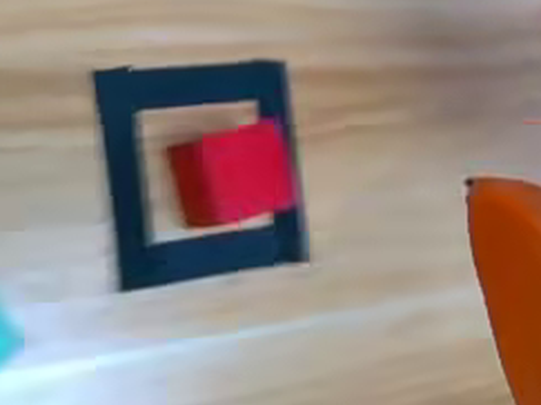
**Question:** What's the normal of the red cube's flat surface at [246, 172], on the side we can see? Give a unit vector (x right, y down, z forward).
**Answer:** x=0.50, y=-0.04, z=-0.86

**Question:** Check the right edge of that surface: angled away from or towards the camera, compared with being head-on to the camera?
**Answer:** away

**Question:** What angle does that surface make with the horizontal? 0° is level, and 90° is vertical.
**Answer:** 3°

